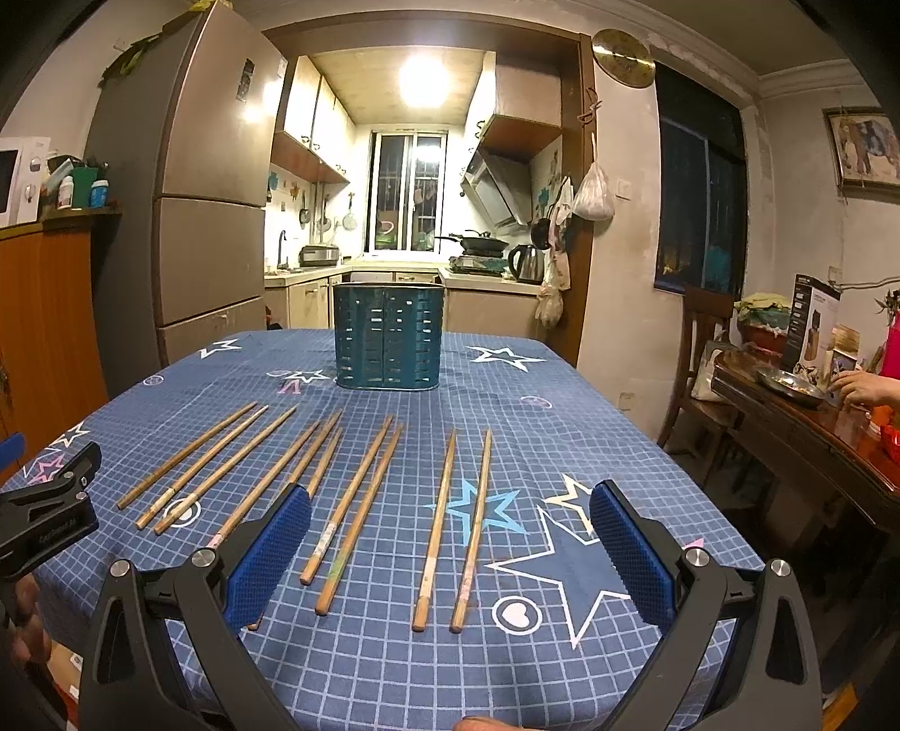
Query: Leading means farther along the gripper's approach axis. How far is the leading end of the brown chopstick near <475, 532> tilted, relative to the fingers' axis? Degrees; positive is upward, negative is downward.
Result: 5
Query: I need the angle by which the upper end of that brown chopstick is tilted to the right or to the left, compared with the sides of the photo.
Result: To the right by 9 degrees
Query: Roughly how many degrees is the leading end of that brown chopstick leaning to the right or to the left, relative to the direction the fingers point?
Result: To the right by 10 degrees
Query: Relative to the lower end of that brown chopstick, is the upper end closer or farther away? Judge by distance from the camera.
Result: Farther away
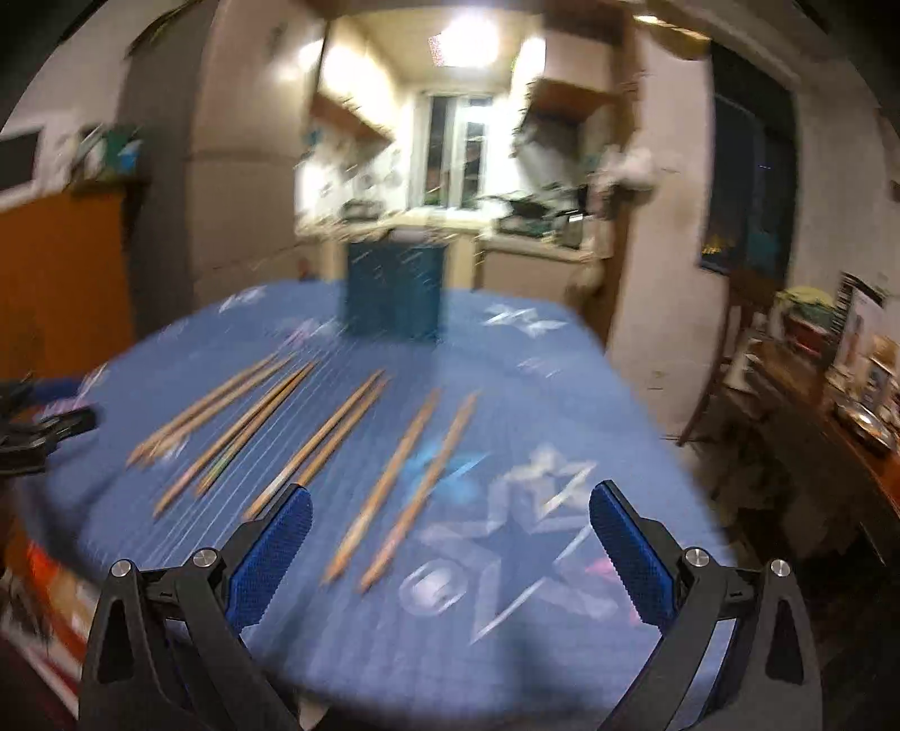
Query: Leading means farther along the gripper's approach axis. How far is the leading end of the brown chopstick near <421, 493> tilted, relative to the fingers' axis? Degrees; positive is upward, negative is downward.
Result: 11
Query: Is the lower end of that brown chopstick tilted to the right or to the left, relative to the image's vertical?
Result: To the left
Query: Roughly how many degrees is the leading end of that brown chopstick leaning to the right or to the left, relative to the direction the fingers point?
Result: To the right by 18 degrees
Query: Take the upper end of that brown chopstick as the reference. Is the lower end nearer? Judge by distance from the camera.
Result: Yes
